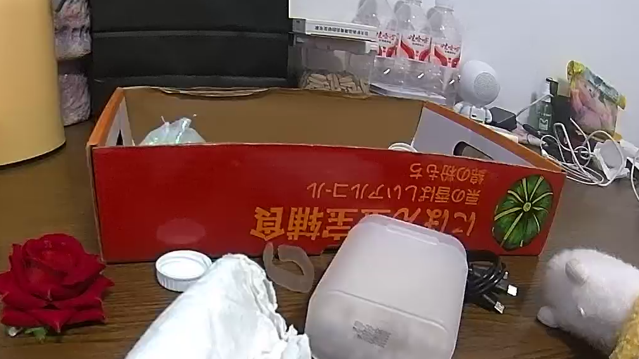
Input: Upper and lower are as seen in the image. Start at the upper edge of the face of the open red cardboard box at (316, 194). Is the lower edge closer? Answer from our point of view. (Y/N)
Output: N
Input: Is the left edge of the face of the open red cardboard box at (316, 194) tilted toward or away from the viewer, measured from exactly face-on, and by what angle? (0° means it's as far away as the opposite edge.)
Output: 19 deg toward the viewer
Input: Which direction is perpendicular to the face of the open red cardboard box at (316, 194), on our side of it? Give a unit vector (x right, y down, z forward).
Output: (0.30, 0.38, -0.87)
